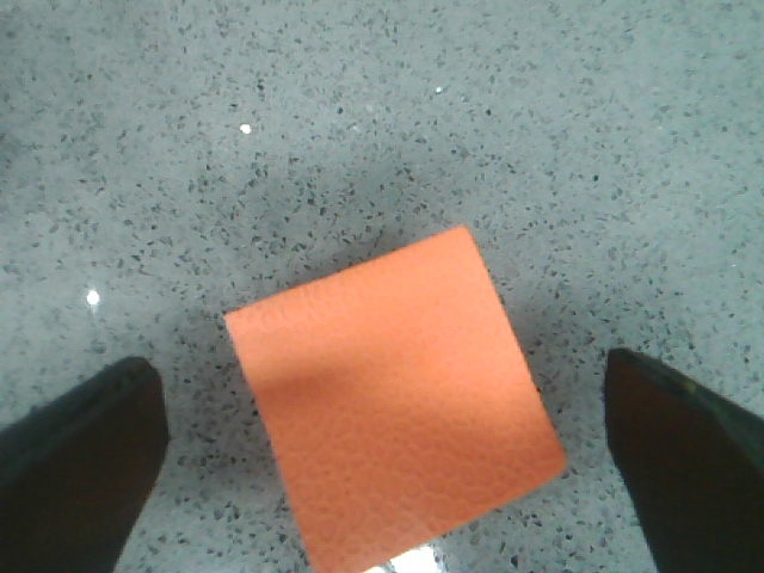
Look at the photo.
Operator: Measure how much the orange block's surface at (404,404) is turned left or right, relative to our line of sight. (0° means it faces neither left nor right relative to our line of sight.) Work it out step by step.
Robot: Normal (right, down, forward): x=0.13, y=-0.22, z=-0.97
Result: 9 degrees right
